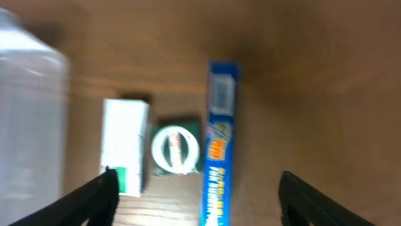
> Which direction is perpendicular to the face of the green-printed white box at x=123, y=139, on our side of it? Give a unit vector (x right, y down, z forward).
[-0.01, -0.10, -1.00]
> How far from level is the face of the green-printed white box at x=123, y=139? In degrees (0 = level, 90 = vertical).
1°
